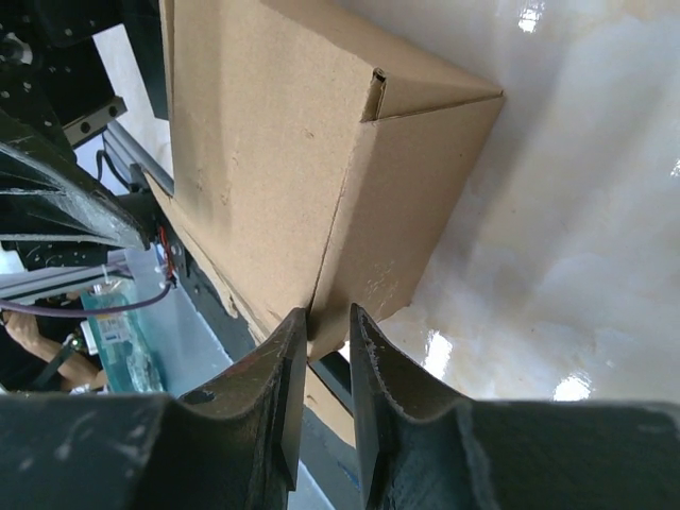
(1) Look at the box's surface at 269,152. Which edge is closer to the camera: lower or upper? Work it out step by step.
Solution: Normal (right, down, forward): (-0.74, 0.28, -0.61)
Result: the upper edge
